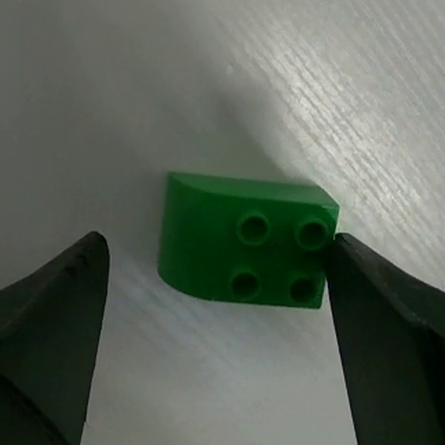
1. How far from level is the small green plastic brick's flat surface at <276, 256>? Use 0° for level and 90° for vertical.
2 degrees.
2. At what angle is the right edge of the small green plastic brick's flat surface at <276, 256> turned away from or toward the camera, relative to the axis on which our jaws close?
Away by 5 degrees.
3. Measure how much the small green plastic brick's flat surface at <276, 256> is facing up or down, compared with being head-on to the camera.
Down by 21 degrees.
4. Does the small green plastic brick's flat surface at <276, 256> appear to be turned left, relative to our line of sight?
No.
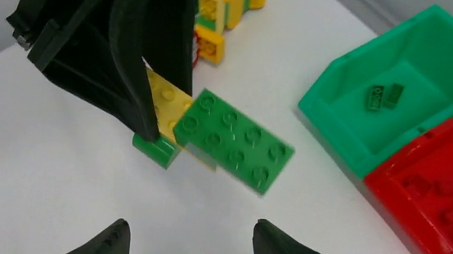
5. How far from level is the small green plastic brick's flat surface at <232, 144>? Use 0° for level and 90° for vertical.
12 degrees.
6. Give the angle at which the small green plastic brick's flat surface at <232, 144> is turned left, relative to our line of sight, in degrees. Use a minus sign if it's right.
-5
